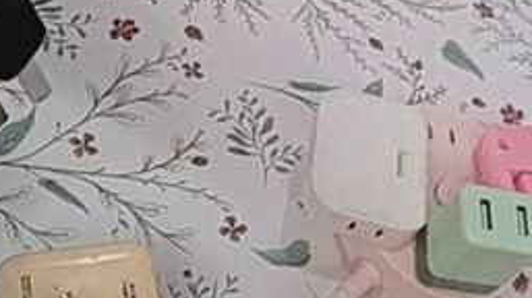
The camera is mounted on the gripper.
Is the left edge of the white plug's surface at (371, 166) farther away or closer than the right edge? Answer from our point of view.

Closer.

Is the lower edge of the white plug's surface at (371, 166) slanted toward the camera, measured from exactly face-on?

Yep.

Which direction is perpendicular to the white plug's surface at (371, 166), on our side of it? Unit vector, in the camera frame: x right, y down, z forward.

x=0.24, y=-0.56, z=-0.80

